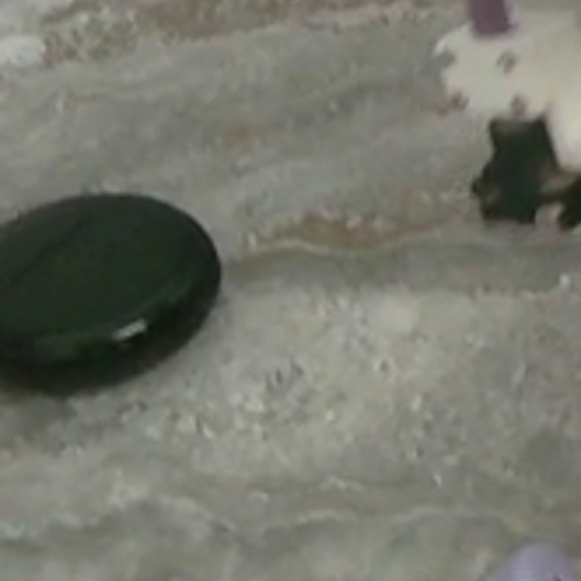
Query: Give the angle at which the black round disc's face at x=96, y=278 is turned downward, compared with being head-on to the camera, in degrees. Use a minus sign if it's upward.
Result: -39
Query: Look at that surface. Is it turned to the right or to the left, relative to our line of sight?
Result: Left
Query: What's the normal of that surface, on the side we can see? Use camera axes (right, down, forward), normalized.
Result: (-0.08, -0.61, -0.78)
